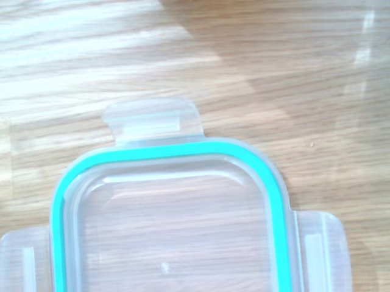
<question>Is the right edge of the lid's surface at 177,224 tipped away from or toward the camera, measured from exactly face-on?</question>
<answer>Toward the camera.</answer>
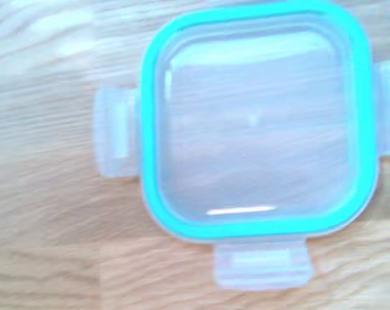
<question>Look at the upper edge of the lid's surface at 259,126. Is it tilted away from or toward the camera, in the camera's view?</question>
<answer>Away from the camera.</answer>
